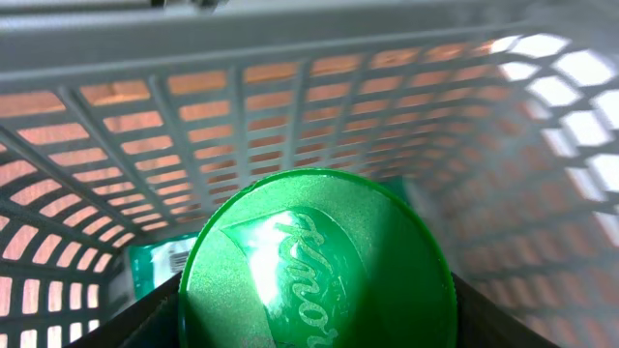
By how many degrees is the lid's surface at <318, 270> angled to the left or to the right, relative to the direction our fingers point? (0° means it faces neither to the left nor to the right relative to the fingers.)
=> To the left by 2°.
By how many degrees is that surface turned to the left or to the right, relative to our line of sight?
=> 0°.
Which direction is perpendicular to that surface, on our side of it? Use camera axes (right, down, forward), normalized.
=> x=-0.03, y=-0.24, z=-0.97
